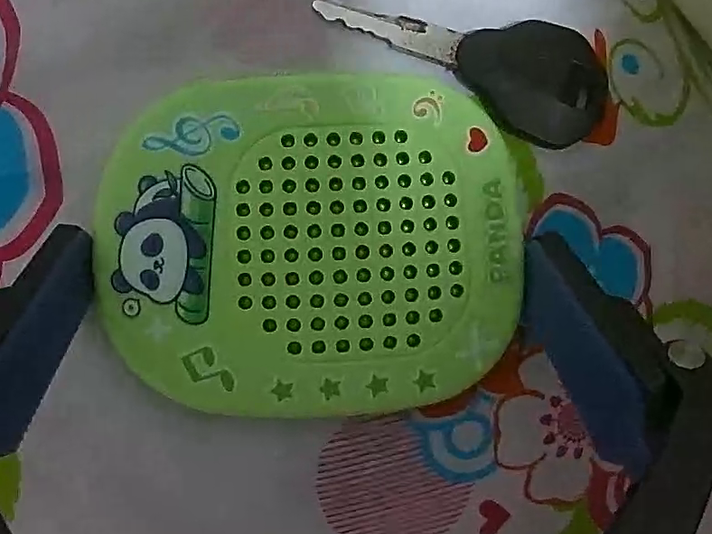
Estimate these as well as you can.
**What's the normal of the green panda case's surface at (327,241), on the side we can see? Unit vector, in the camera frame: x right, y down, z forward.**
x=0.10, y=-0.03, z=-0.99

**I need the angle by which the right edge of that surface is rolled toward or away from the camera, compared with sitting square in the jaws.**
0 deg

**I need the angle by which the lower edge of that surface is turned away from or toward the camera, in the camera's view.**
toward the camera by 4 deg

